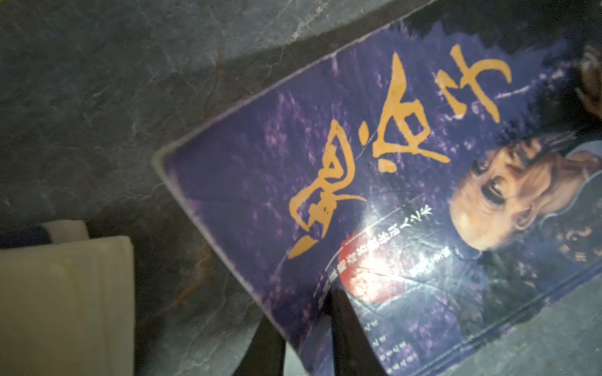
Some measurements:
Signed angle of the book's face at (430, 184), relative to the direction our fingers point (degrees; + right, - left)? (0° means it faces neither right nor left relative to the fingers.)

4

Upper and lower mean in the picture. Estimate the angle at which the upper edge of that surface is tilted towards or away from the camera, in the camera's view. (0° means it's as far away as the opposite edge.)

4 degrees towards the camera.

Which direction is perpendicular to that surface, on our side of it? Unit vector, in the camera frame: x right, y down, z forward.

(0.07, 0.06, -1.00)

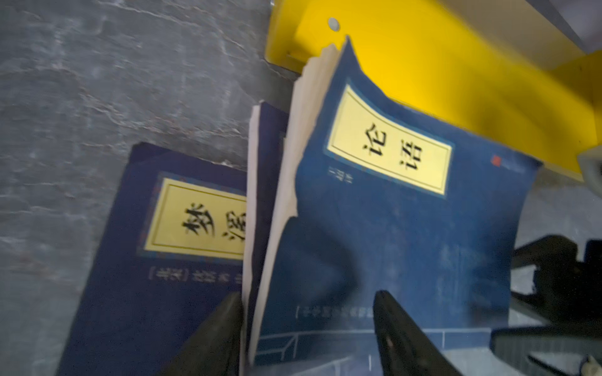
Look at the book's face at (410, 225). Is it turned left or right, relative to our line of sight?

Right.

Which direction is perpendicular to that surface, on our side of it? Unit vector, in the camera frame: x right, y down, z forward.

(0.33, -0.04, -0.94)

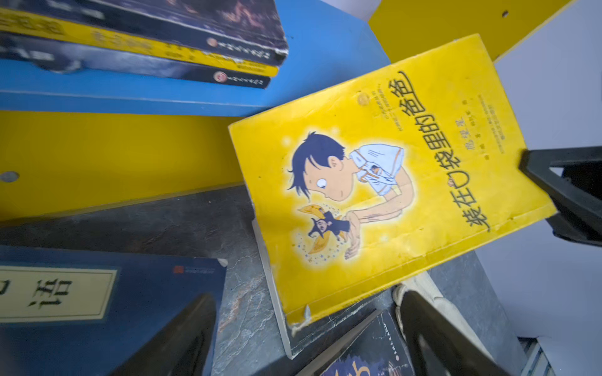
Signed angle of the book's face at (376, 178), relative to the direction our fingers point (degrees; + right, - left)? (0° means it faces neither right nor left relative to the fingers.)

-1

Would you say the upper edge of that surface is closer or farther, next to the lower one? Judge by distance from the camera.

Farther.

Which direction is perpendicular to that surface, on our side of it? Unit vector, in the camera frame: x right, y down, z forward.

(-0.02, -0.17, -0.99)

